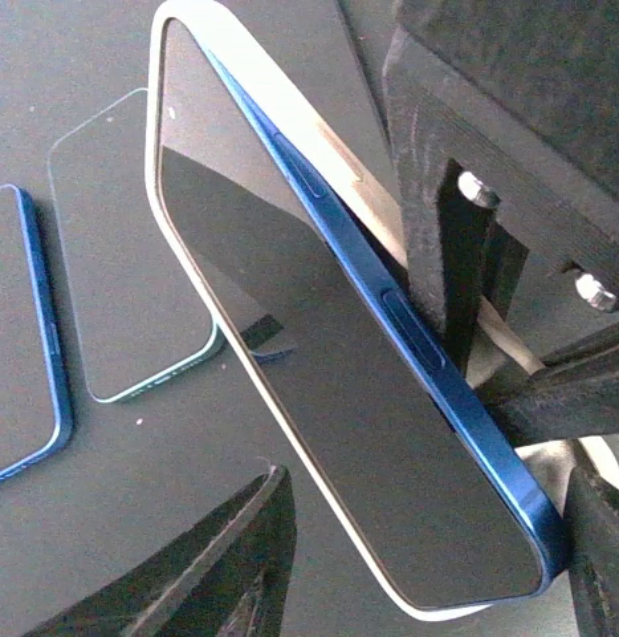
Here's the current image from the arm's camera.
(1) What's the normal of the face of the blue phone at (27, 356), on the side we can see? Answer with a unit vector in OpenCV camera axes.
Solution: (-0.49, -0.21, -0.85)
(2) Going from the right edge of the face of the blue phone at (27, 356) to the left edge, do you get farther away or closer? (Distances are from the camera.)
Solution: farther away
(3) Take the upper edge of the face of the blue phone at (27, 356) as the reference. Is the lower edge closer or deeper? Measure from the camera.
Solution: closer
